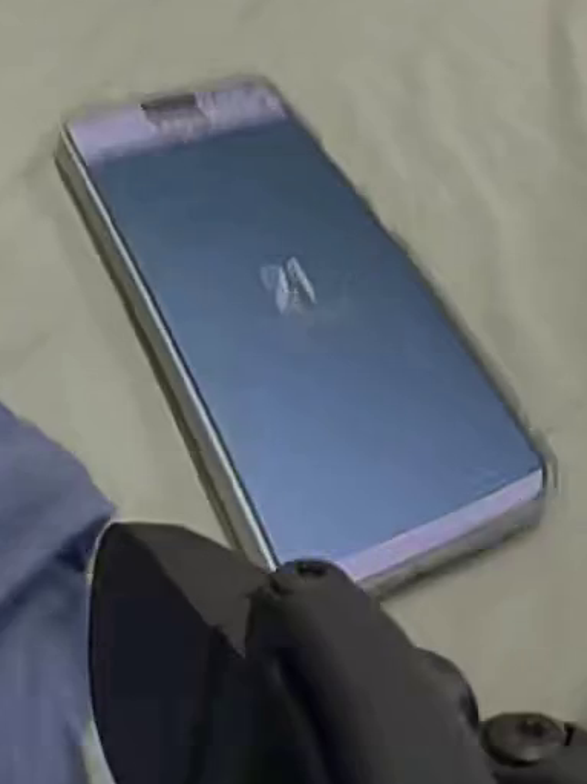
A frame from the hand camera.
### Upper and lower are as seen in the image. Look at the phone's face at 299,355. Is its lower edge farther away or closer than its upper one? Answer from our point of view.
Closer.

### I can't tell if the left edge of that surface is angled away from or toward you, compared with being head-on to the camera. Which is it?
Toward.

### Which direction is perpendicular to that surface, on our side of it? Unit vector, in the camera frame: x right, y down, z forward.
x=0.23, y=-0.56, z=-0.80

